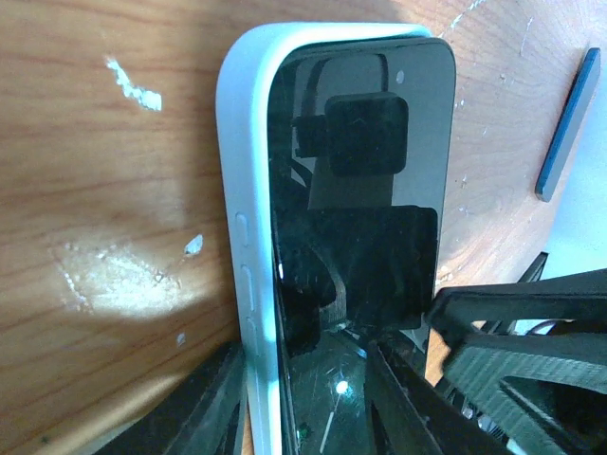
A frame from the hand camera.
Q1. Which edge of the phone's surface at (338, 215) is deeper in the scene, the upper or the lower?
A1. lower

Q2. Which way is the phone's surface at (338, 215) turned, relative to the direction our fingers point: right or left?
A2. right

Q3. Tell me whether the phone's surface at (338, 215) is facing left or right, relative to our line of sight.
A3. right

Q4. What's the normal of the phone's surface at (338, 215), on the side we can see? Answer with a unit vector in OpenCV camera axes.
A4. x=0.66, y=0.28, z=-0.69

